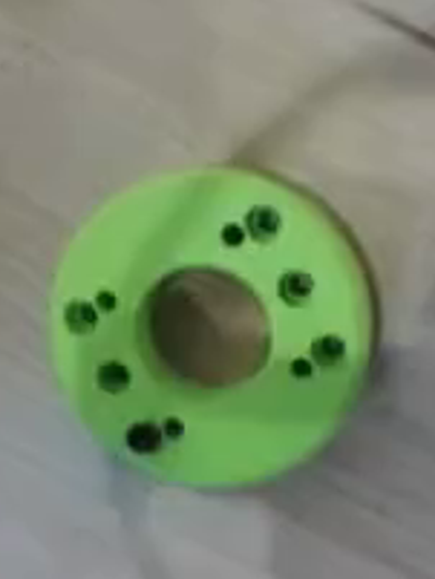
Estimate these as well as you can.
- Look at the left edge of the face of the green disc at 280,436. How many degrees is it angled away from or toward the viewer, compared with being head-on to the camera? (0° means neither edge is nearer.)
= Away by 8°
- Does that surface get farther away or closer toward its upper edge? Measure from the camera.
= Closer
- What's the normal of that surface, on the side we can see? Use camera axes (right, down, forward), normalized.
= (-0.20, 0.12, -0.97)
